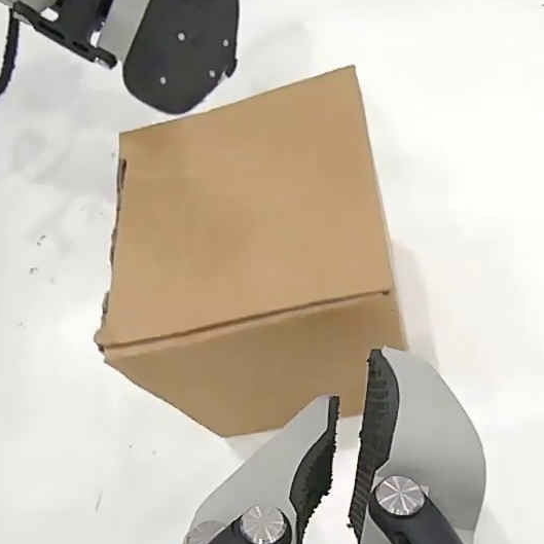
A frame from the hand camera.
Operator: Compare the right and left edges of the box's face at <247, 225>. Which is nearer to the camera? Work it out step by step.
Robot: Normal (right, down, forward): [-0.33, -0.54, -0.77]
Result: the right edge
